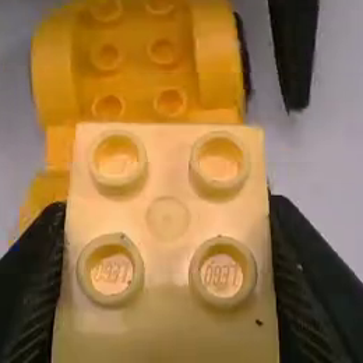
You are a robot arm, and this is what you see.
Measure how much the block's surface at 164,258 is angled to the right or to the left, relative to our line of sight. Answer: 0°
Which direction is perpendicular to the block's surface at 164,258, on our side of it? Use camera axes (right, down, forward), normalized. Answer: [0.03, -0.23, -0.97]
